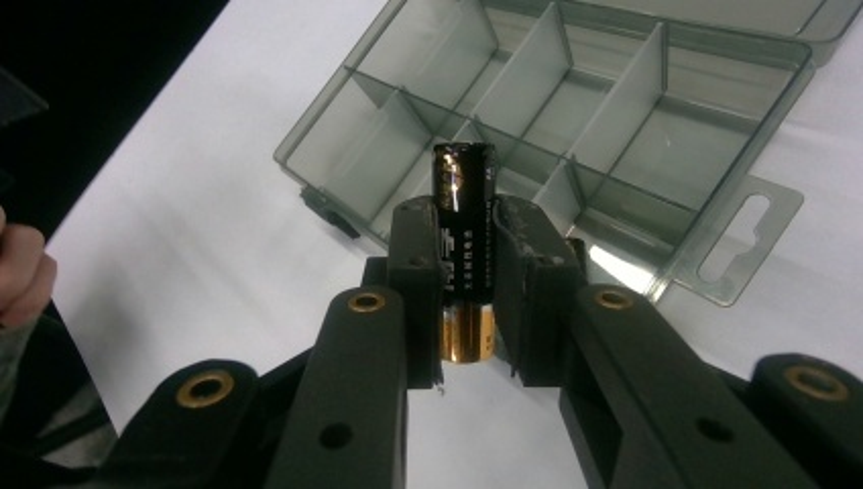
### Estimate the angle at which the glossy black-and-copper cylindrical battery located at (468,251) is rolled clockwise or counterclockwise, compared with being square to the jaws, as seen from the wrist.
counterclockwise by 3°

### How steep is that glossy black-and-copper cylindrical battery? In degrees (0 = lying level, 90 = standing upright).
32°

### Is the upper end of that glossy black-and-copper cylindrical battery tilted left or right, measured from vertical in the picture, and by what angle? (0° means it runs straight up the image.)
left by 1°

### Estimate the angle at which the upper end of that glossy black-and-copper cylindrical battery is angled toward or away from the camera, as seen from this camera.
toward the camera by 13°

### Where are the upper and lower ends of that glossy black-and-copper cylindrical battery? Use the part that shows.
(465,142) and (470,361)

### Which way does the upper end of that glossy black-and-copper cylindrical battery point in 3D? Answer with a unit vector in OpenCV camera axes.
[-0.04, -0.98, -0.19]

